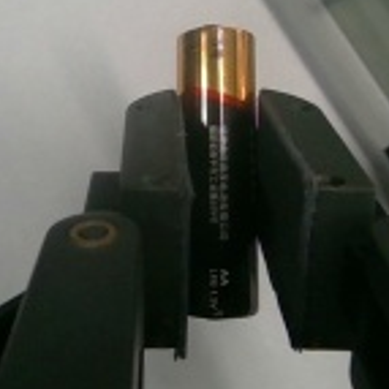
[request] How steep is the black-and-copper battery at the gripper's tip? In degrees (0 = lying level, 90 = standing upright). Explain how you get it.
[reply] Ends: upper column 218, row 25; lower column 224, row 317
Axis, lower to upper (right, down, forward): (-0.01, -1.00, 0.05)
Up: (0.03, -0.16, -0.99)
Result: 6 deg
